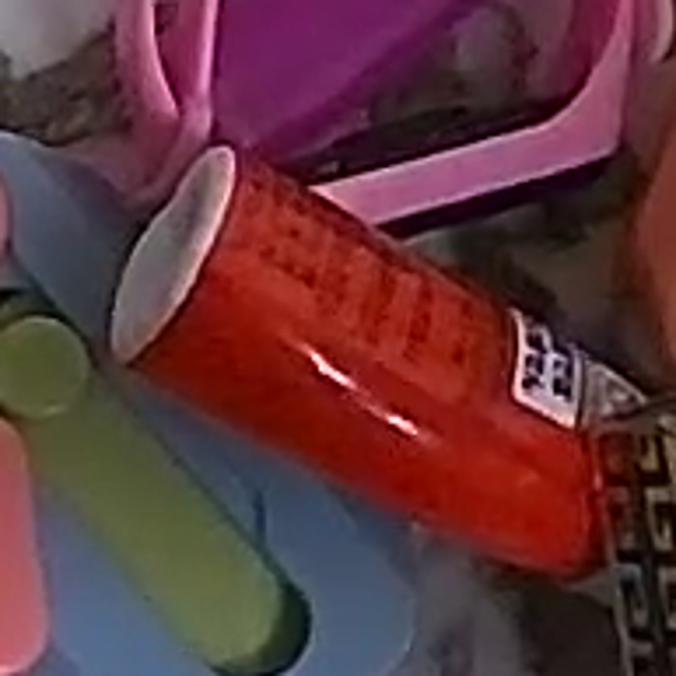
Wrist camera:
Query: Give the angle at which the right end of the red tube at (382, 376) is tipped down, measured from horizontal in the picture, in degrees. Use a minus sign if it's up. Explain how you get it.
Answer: Ends: right (625, 508); left (137, 244)
Result: 28
